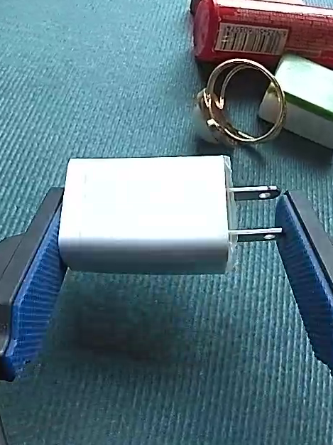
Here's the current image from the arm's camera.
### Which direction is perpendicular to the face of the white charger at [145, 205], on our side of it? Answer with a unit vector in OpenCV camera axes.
x=-0.03, y=-0.38, z=-0.92

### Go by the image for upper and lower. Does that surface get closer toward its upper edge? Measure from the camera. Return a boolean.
False

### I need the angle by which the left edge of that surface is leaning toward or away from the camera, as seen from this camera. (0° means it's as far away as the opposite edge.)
4° away

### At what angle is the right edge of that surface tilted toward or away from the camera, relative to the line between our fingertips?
2° toward

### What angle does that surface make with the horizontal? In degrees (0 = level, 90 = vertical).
11°

